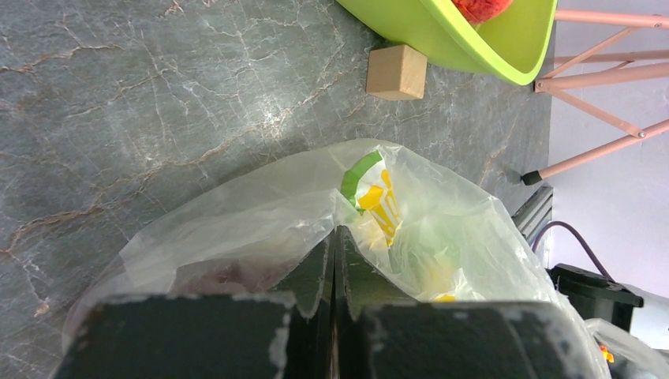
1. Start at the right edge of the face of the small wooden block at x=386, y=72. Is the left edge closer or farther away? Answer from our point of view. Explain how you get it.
Normal (right, down, forward): x=-0.72, y=0.02, z=-0.69
Result: Farther away
